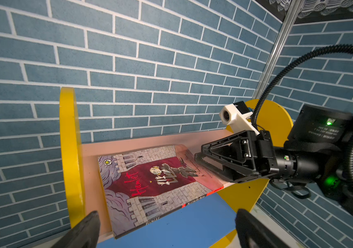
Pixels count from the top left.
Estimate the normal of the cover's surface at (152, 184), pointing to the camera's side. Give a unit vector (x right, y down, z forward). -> (0.24, -0.88, -0.42)
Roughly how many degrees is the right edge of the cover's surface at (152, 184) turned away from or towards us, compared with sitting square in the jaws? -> 12 degrees away from us
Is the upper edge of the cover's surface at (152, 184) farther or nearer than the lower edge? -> Farther
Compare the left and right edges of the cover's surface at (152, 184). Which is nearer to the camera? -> The left edge
